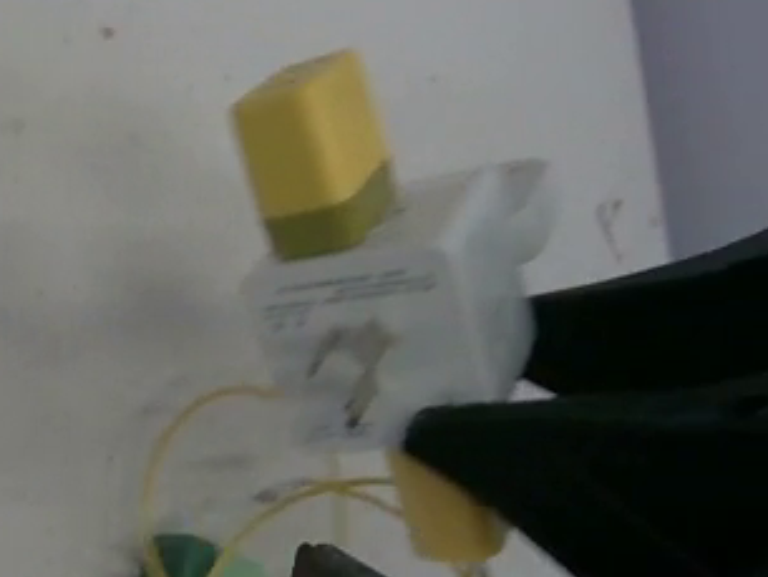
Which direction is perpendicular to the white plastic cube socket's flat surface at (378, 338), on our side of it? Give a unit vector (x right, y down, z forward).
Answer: (-0.23, 0.36, -0.91)
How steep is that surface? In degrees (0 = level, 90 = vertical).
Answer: 75 degrees
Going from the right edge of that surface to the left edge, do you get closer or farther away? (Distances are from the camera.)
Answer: Farther away
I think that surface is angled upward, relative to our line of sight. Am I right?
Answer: No
